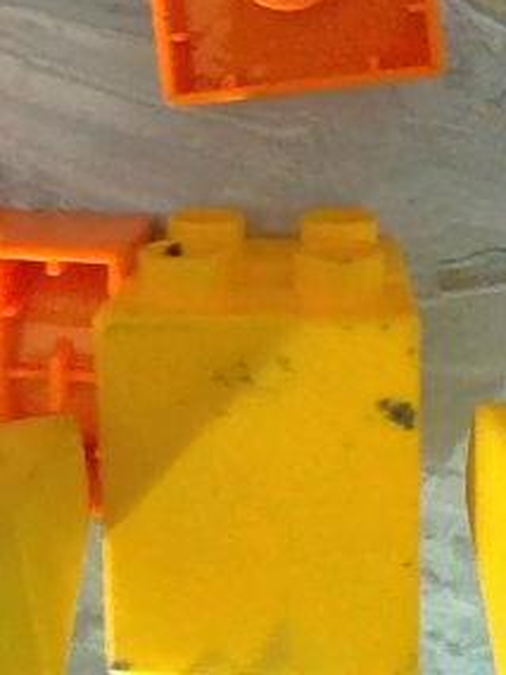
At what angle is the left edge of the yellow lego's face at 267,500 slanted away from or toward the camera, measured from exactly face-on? 6 degrees away
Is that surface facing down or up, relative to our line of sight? down
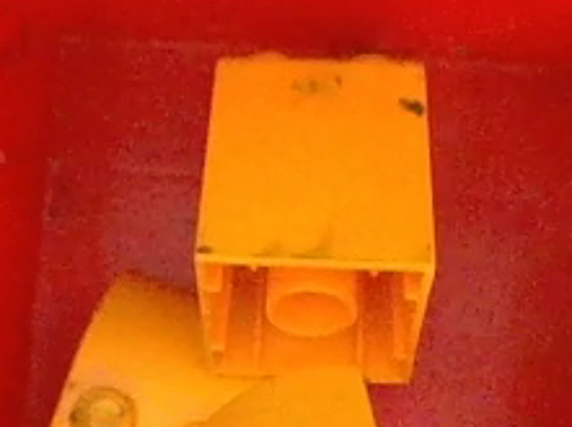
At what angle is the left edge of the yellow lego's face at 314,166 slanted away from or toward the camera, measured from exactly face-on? 7 degrees toward
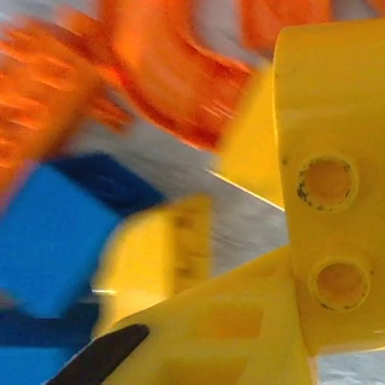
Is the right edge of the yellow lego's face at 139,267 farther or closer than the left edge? closer
